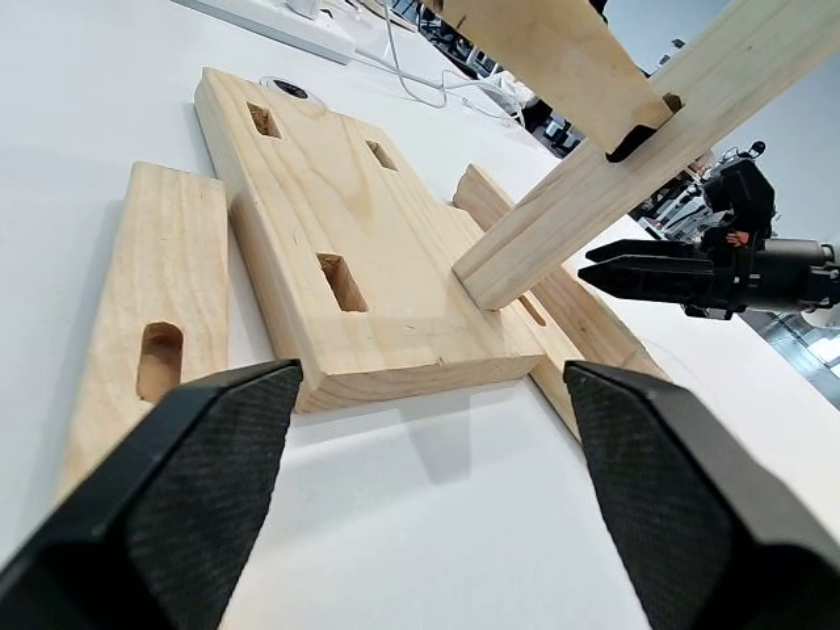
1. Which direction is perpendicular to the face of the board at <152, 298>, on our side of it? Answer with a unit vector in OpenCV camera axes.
[0.47, -0.69, -0.55]
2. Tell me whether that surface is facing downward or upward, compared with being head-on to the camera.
upward
